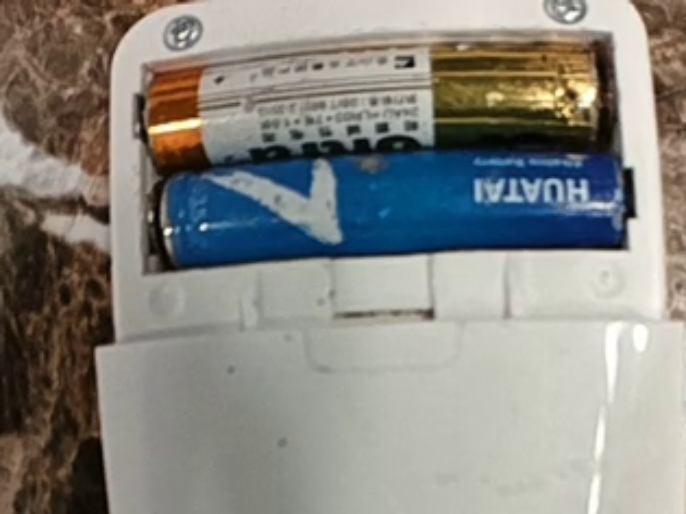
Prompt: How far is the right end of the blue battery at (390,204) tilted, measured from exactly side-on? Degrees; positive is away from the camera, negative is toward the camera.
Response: -4

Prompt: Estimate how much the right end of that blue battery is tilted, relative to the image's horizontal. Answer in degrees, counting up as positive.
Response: 3

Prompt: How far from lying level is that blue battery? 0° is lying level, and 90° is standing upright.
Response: 0 degrees

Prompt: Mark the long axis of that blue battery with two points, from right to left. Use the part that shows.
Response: (624,204) and (158,225)

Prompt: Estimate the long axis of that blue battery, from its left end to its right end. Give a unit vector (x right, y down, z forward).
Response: x=0.99, y=-0.05, z=-0.13

